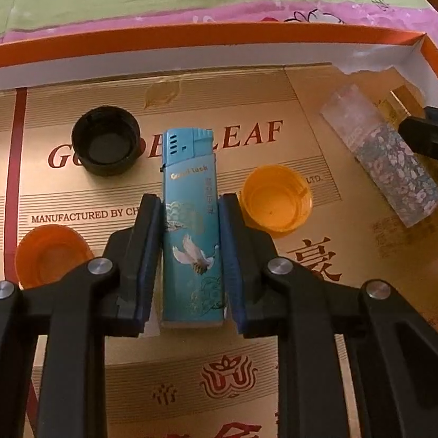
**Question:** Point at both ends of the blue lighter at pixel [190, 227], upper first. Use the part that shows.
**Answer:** [187, 128] and [194, 326]

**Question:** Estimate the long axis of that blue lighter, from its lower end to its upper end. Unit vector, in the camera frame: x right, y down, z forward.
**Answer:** [-0.07, -0.95, 0.31]

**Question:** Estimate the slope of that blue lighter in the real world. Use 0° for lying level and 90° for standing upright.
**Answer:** 2 degrees

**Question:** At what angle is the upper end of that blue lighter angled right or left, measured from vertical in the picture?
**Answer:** 2 degrees left

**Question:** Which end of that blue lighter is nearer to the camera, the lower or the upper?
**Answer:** the lower end

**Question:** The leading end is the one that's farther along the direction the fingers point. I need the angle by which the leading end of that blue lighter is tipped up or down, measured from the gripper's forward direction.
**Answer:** 39 degrees up

